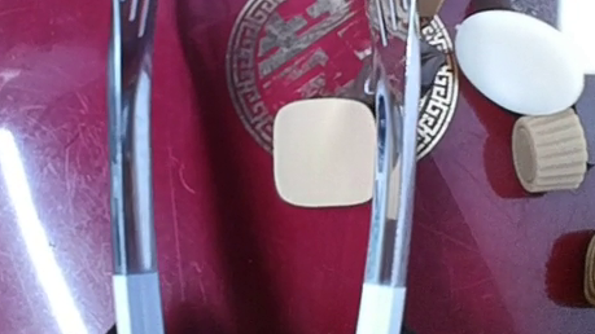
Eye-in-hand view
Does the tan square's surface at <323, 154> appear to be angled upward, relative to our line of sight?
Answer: Yes
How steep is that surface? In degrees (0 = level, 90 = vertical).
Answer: 2°
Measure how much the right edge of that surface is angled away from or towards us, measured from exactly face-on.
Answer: 6° away
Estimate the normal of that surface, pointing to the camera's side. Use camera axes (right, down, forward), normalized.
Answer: x=0.05, y=-0.15, z=-0.99
